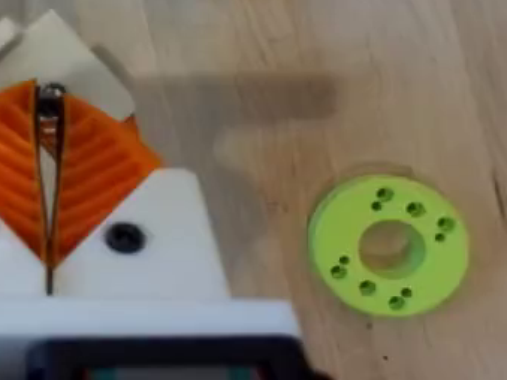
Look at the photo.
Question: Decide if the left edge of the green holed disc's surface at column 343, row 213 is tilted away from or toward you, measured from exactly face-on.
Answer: toward

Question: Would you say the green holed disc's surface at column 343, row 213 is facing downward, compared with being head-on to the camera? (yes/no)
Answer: yes

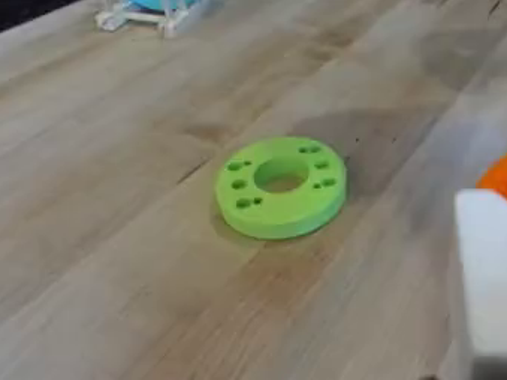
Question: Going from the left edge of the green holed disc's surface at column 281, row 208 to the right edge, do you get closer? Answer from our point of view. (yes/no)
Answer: yes

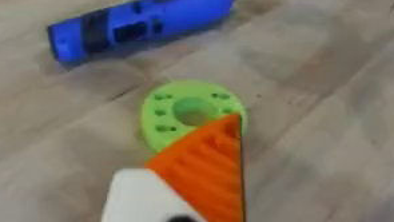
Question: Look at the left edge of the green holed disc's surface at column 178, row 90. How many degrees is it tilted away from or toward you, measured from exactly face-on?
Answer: 4 deg toward

